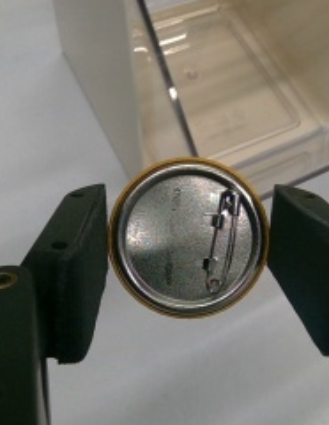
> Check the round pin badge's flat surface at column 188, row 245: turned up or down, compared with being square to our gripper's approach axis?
up
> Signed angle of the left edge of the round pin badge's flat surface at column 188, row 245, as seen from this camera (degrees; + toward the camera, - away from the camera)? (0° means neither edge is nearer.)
4
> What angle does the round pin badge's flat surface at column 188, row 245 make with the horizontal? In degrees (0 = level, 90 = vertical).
22 deg
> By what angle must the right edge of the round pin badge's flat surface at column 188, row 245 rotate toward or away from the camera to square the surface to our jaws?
turn it 1 deg toward the camera
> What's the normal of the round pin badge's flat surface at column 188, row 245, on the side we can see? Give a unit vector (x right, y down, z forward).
(0.02, -0.01, -1.00)
